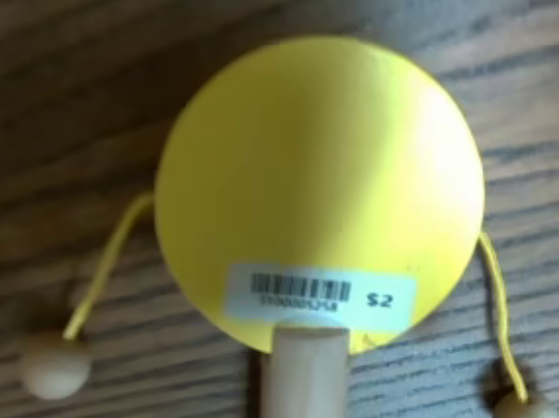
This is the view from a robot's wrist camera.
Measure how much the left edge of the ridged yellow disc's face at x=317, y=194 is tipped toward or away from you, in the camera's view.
3° toward
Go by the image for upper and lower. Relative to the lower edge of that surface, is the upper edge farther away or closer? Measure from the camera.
Closer
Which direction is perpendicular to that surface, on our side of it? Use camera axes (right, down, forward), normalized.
x=0.00, y=0.24, z=-0.97
